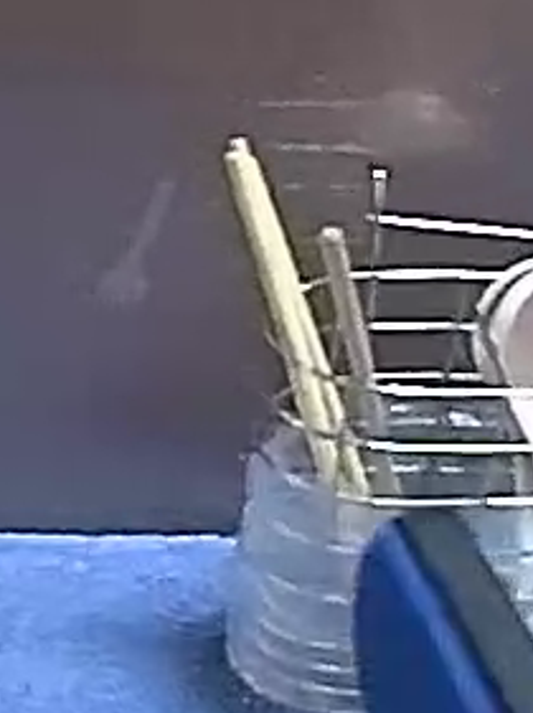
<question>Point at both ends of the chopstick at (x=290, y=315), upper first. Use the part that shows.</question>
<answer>(x=232, y=138) and (x=345, y=492)</answer>
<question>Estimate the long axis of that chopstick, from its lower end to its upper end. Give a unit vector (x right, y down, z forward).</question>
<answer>(-0.30, -0.93, -0.20)</answer>
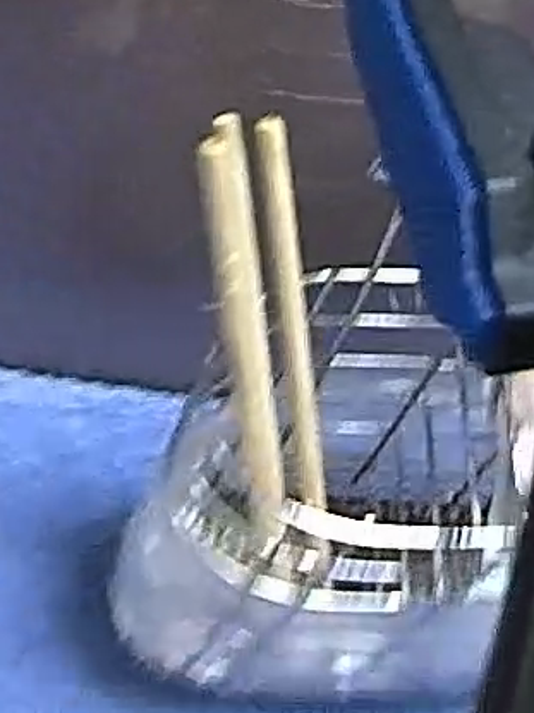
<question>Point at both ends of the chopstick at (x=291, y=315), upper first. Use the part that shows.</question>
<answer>(x=267, y=115) and (x=312, y=512)</answer>
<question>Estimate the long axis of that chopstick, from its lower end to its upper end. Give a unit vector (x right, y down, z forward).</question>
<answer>(-0.11, -0.89, -0.44)</answer>
